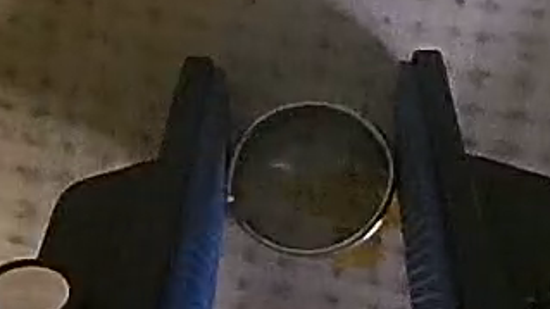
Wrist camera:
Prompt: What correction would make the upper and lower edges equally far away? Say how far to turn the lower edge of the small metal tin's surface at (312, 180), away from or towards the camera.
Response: Turn it towards the camera by 3°

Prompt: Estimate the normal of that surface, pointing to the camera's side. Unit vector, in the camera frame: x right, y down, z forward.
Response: [-0.02, 0.04, -1.00]

